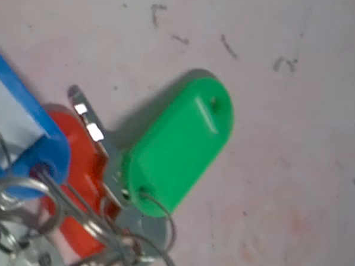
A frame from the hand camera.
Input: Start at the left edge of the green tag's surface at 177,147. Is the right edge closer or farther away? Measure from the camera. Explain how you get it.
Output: Normal (right, down, forward): (0.80, 0.16, -0.58)
Result: farther away
